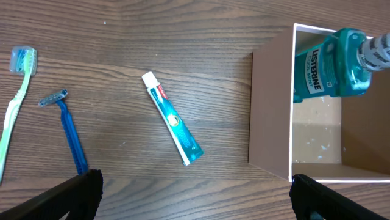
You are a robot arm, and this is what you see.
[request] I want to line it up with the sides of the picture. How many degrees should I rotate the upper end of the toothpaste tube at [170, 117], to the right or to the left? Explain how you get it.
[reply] Ends: upper [146, 73]; lower [195, 160]
Result: turn it right by 29 degrees
